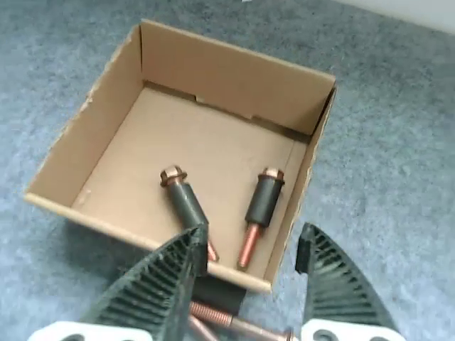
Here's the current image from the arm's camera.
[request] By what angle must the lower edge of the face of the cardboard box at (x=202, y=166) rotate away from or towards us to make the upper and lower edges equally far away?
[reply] Turn it away from us by 23 deg.
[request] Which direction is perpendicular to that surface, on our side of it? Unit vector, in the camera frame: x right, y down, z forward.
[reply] (0.01, -0.39, -0.92)
